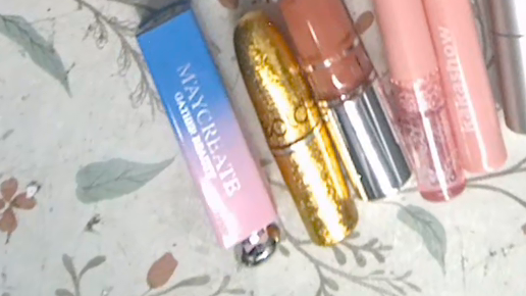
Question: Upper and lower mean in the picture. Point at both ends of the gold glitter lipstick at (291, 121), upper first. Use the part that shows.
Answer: (247, 14) and (340, 241)

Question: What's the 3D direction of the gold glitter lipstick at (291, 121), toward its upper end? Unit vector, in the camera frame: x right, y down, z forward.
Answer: (-0.41, -0.82, -0.39)

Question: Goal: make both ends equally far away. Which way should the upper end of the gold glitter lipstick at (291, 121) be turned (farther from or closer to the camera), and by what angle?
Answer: turn it farther from the camera by 23 deg

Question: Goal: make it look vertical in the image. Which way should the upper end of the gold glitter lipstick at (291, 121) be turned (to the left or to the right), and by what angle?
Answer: turn it right by 22 deg

